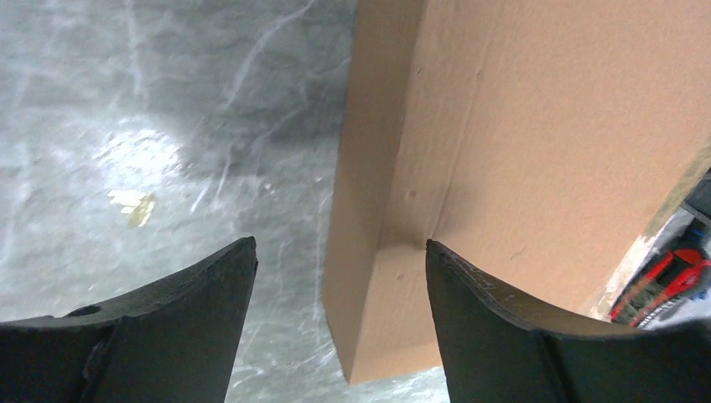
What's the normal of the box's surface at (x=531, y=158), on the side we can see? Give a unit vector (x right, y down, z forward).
(0.31, 0.52, -0.80)
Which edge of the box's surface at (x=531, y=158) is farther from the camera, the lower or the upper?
lower
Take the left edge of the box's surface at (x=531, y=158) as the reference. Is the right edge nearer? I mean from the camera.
no
